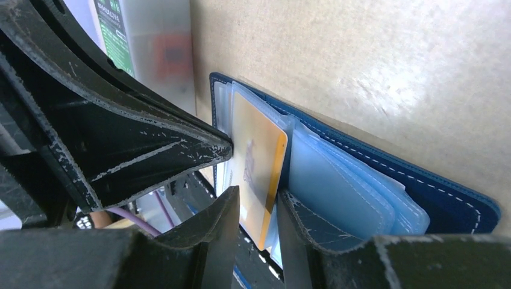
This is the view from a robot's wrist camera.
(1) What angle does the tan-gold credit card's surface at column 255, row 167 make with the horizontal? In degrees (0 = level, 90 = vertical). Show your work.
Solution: Normal (right, down, forward): x=-0.86, y=0.17, z=-0.48
Up: x=-0.79, y=0.30, z=-0.53
Result: 8°.
